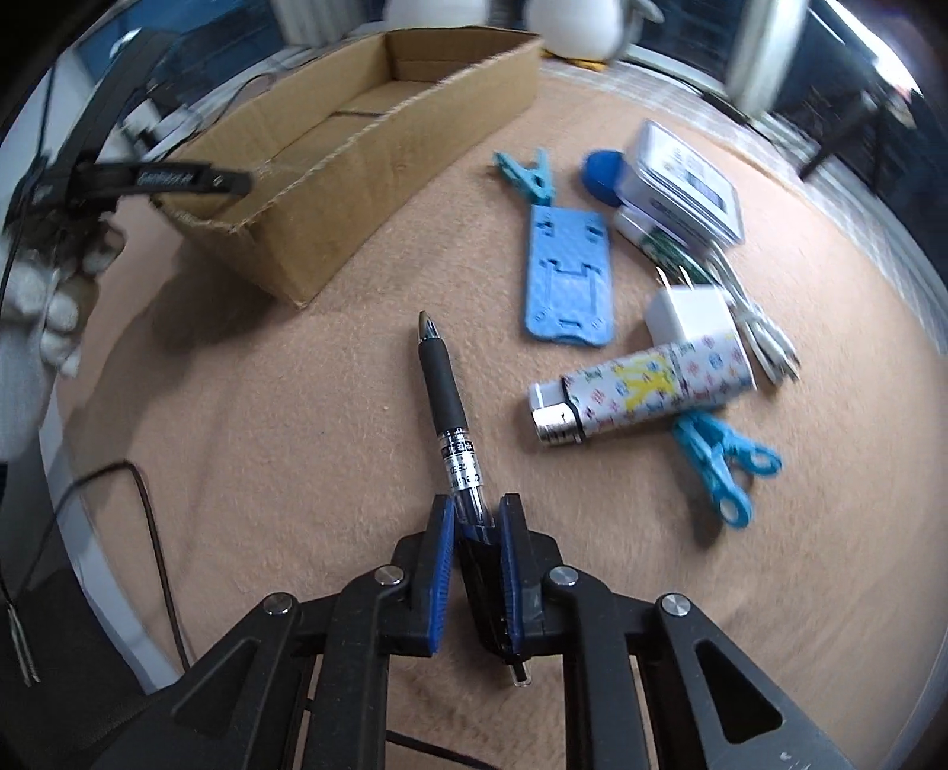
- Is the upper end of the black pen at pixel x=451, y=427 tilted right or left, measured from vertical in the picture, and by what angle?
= 14° left
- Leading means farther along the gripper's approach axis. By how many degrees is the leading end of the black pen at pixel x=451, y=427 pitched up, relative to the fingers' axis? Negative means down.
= 58
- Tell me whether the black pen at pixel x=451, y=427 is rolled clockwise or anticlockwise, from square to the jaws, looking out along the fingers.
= Anticlockwise
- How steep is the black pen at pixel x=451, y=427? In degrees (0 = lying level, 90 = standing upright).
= 1°
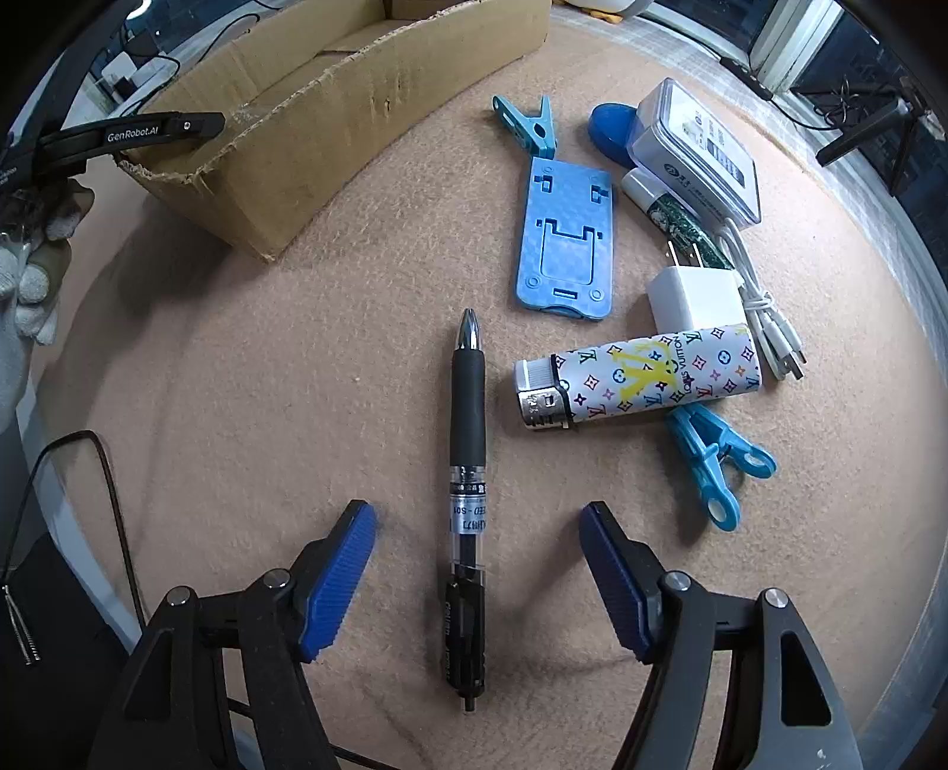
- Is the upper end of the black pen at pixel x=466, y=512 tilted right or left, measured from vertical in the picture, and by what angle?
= 1° right
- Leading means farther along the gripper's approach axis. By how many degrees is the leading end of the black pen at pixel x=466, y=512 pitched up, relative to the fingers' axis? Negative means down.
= 67
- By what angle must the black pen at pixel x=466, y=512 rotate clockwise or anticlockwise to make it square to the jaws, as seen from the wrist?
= Turn it 1° anticlockwise
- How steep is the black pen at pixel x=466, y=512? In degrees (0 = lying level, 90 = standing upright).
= 1°
